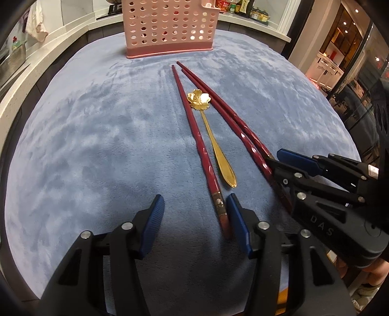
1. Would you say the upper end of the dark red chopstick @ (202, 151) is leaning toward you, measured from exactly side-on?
No
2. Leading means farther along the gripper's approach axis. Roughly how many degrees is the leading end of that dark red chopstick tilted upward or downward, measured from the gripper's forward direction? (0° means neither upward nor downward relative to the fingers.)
Up by 49°
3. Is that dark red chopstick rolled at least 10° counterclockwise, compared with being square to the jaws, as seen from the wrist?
Yes
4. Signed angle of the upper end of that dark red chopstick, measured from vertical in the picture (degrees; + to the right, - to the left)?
-18
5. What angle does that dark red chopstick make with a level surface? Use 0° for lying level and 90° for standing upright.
0°
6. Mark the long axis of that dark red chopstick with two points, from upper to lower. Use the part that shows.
(172, 65) and (229, 237)
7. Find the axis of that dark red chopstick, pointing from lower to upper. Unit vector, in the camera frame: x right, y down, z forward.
[-0.26, -0.87, 0.42]
